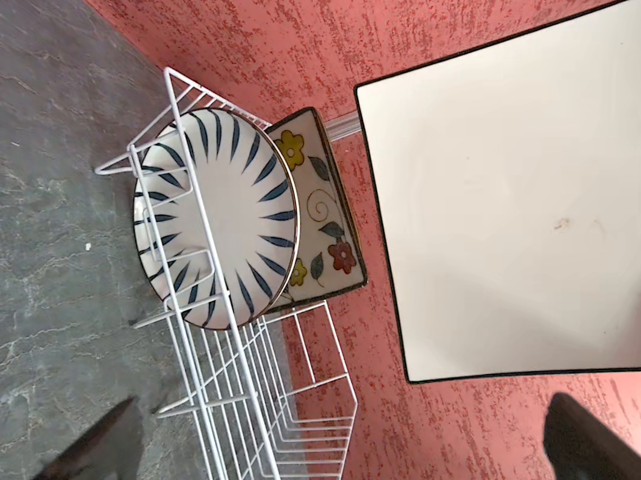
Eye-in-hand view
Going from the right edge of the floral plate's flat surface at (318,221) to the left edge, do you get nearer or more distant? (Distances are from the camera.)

more distant

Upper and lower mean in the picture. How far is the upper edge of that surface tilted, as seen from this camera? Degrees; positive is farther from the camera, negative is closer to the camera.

-9

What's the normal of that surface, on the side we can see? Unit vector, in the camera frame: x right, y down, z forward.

[-0.53, 0.16, -0.83]

